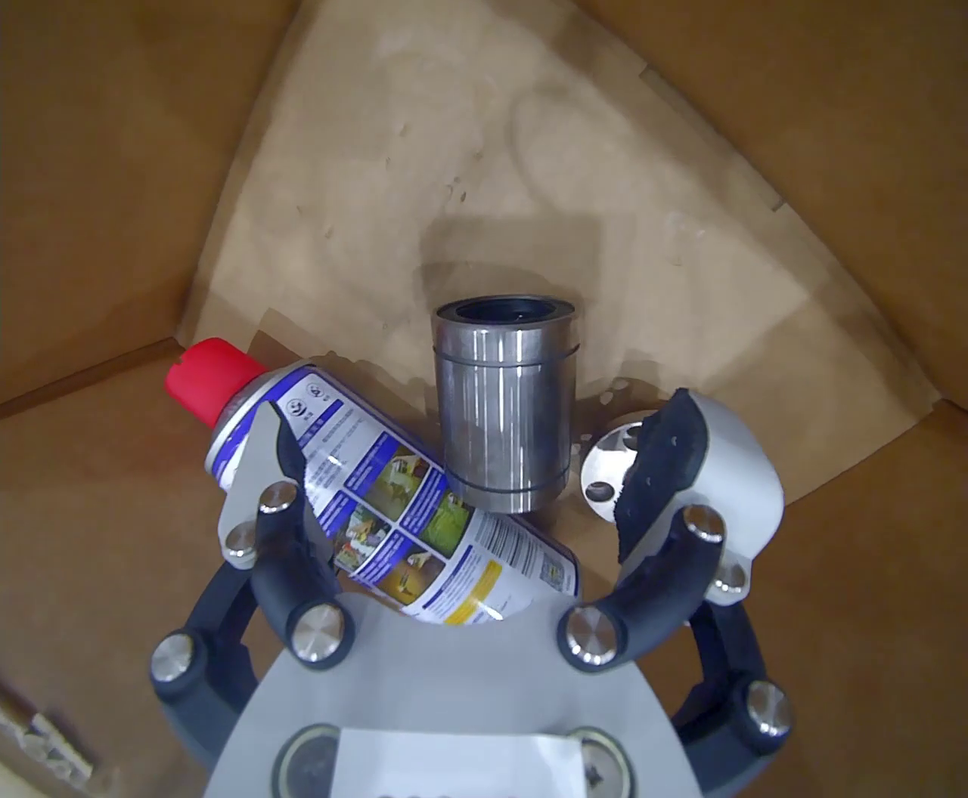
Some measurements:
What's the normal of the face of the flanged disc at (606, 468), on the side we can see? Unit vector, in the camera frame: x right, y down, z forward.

x=-0.25, y=0.35, z=-0.90

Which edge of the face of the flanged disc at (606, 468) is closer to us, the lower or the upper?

the upper edge

